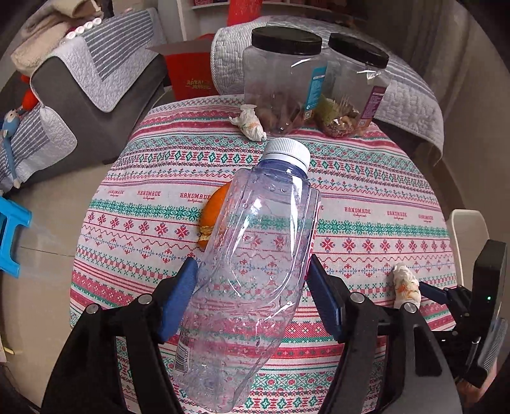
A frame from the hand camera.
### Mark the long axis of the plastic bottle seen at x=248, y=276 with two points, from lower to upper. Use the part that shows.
x=196, y=406 and x=294, y=139

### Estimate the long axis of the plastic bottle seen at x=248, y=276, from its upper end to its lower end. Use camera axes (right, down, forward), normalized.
(-0.33, 0.92, -0.20)

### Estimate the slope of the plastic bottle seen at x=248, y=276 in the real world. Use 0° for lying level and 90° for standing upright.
13°

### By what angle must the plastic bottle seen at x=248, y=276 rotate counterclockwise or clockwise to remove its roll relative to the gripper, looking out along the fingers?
Turn it counterclockwise by 21°

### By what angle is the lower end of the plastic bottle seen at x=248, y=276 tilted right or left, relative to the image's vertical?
Left by 20°

